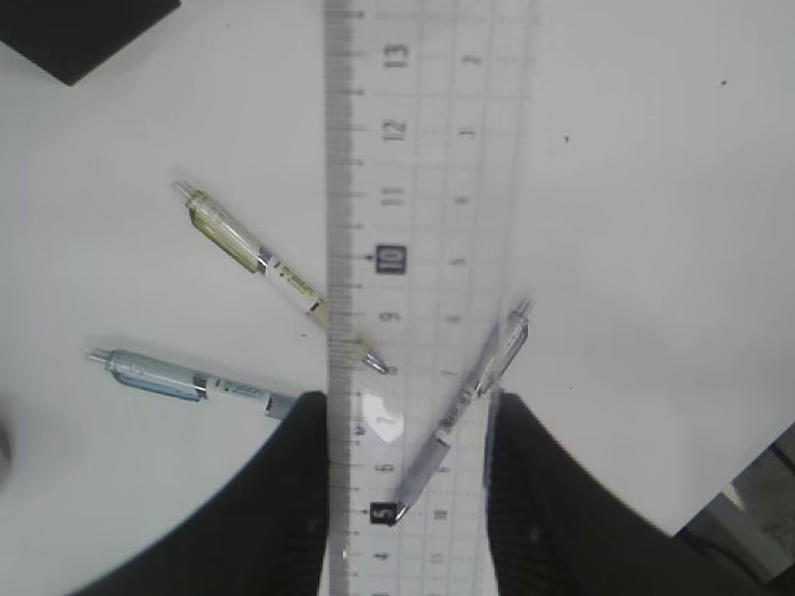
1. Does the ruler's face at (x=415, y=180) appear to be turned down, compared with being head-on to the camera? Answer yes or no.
Yes.
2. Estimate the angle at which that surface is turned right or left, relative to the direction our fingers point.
Left by 1 deg.
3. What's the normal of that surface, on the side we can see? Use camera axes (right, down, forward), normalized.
(-0.02, 0.34, -0.94)
